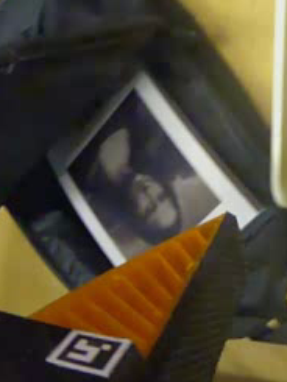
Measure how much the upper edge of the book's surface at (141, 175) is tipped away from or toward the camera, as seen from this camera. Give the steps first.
Normal (right, down, forward): [-0.59, 0.07, -0.81]
Result: 2° toward
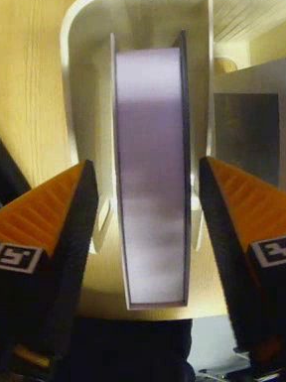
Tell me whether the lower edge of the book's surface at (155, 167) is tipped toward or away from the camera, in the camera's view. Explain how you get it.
Normal (right, down, forward): [-0.04, 0.38, -0.92]
Result: away
